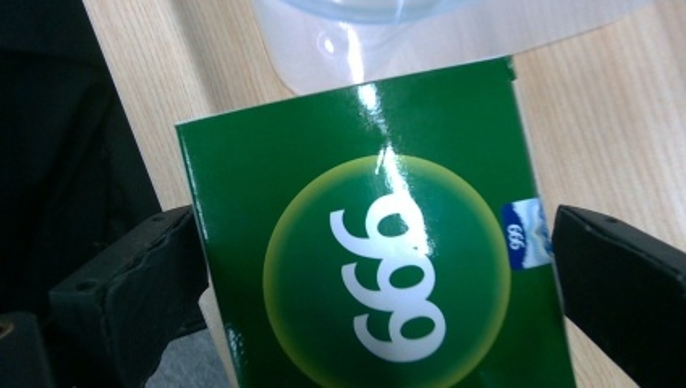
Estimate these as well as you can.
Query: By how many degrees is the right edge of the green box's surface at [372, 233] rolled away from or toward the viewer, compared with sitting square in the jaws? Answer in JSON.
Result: {"direction": "toward", "degrees": 3}
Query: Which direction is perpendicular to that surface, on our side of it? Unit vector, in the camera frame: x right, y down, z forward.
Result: x=-0.04, y=0.01, z=-1.00
